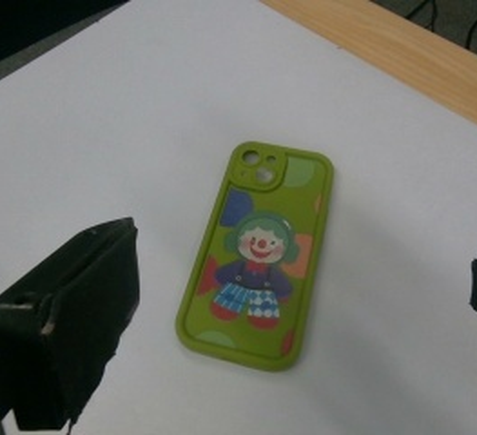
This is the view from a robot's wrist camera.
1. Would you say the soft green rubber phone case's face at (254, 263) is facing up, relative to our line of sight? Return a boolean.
True
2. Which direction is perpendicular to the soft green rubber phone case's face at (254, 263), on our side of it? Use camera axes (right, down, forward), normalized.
x=-0.10, y=-0.45, z=-0.89
